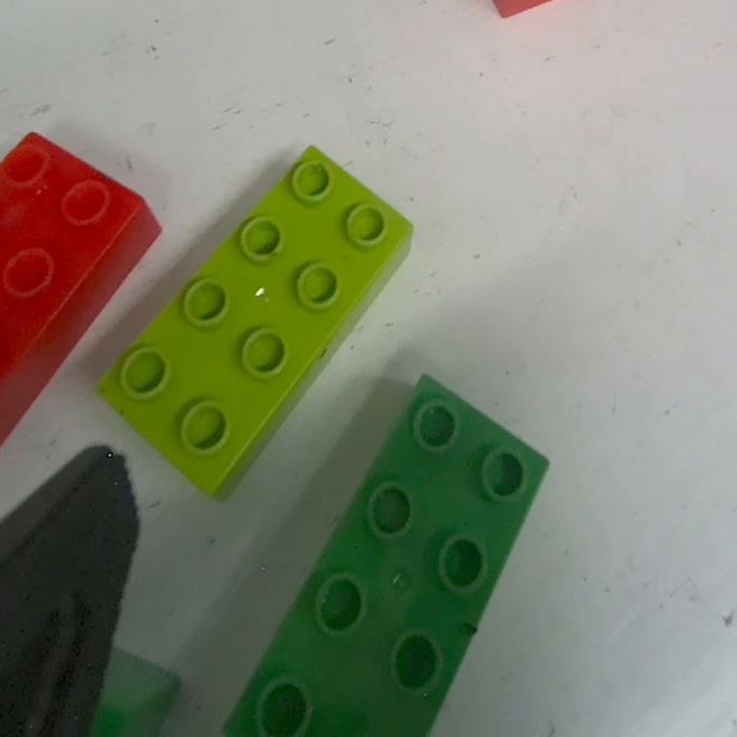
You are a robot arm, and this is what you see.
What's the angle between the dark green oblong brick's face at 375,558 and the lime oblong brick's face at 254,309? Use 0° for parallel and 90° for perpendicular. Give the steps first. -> Normal (right, down, forward): (0.01, -0.19, -0.98)
Other normal: (0.00, -0.18, -0.98)
Result: 1°.
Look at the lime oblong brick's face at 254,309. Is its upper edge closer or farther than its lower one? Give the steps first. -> Normal (right, down, forward): (0.00, -0.18, -0.98)
Result: Farther.
